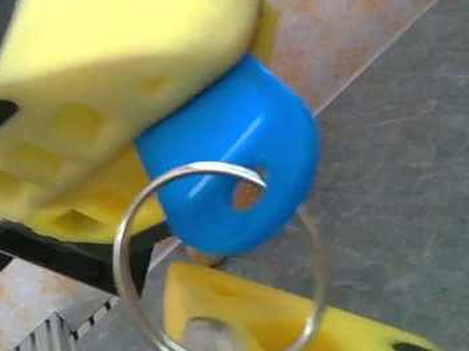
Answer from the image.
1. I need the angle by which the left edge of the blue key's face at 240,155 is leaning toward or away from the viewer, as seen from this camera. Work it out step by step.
Normal (right, down, forward): [-0.64, -0.34, -0.69]
Result: 43 degrees away
